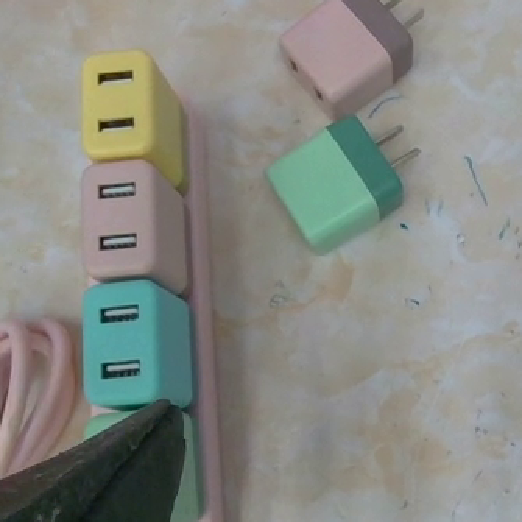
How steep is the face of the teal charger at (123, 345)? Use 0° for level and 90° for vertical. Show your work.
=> Normal (right, down, forward): (-0.19, -0.25, -0.95)
Up: (-0.18, -0.26, -0.95)
Result: 1 degree
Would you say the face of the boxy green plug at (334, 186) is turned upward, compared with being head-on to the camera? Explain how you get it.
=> Normal (right, down, forward): (-0.21, -0.25, -0.94)
Result: yes
